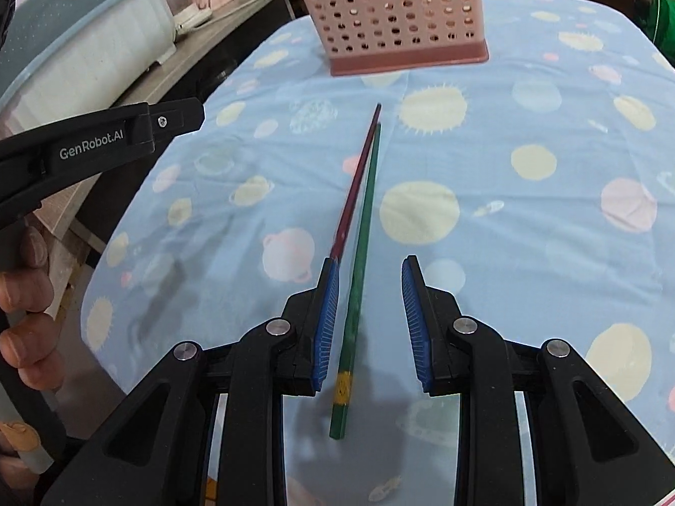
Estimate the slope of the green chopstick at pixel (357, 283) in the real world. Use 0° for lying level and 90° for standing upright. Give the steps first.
Ends: lower (336, 439); upper (378, 123)
Axis, upper to lower (right, down, forward): [-0.16, 0.88, -0.45]
Up: [-0.34, -0.45, -0.83]
Result: 1°
